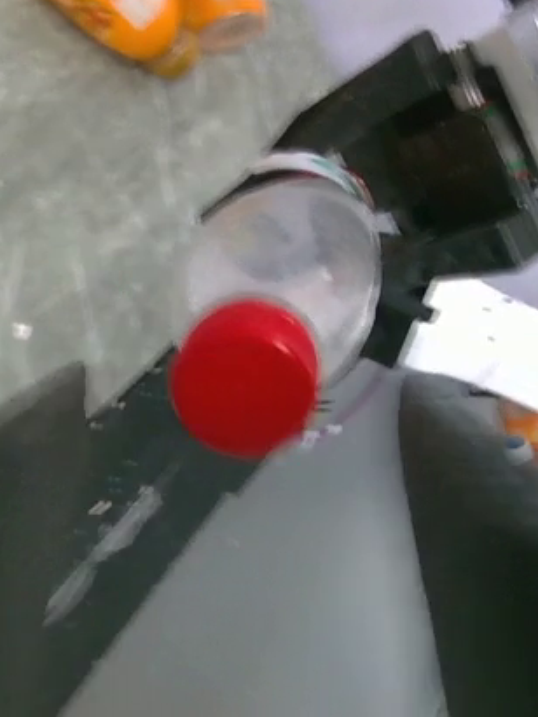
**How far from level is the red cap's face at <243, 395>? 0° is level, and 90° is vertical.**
61°

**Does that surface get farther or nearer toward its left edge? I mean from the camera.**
farther

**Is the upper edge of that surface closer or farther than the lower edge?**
closer

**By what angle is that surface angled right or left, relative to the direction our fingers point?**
7° left

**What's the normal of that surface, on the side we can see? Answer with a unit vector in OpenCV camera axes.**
x=-0.12, y=0.44, z=-0.89

